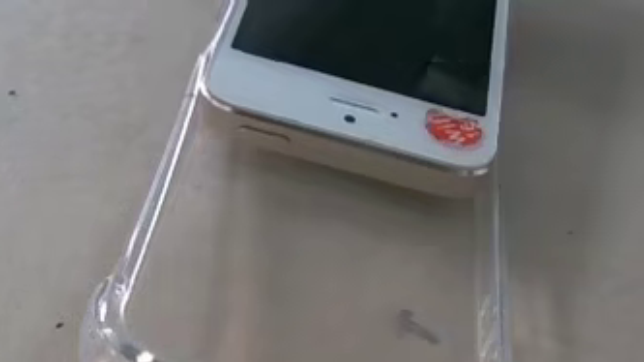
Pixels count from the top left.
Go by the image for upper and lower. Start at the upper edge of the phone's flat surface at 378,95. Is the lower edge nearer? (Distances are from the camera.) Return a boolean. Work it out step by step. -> Normal (right, down, forward): (0.15, -0.70, -0.69)
Result: true
